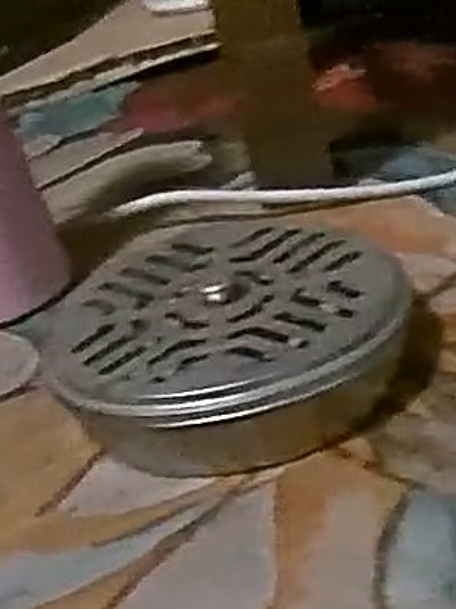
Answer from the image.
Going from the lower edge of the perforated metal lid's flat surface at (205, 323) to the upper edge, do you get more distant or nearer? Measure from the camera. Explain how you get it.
Normal (right, down, forward): (-0.22, -0.83, -0.51)
Result: more distant
